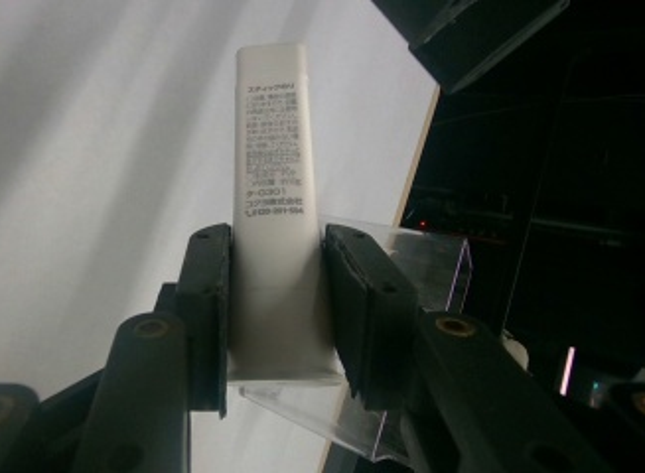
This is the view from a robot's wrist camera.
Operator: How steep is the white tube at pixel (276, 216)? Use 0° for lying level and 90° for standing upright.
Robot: 21 degrees
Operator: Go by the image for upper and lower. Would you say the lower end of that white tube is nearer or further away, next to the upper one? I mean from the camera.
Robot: Nearer
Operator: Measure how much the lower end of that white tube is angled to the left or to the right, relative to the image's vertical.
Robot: Right by 2 degrees
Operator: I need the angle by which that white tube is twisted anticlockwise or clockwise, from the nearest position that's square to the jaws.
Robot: Anticlockwise by 1 degree
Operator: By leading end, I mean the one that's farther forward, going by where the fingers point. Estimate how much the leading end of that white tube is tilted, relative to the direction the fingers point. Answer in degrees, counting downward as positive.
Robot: -54
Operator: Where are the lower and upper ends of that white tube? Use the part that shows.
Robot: (281, 381) and (270, 46)
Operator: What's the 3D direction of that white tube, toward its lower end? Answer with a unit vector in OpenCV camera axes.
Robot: [0.06, 0.95, -0.30]
